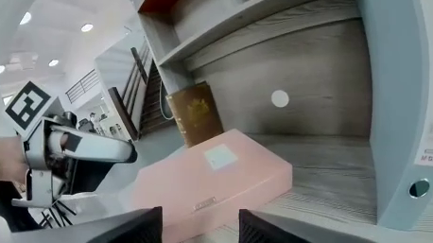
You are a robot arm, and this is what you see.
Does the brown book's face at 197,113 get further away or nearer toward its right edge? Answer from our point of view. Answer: further away
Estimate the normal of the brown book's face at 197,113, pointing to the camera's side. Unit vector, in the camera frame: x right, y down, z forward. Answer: x=0.66, y=0.03, z=-0.75
